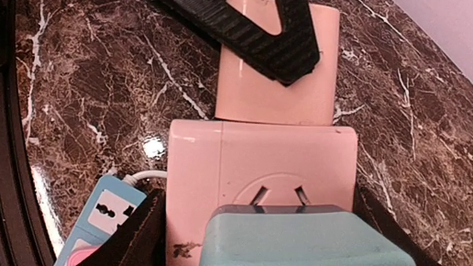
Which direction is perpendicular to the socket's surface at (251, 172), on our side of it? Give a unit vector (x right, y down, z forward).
(0.08, 0.01, -1.00)

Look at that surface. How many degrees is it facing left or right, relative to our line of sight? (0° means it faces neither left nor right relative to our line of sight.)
right by 7 deg

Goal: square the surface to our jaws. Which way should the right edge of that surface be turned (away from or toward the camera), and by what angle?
turn it toward the camera by 9 deg

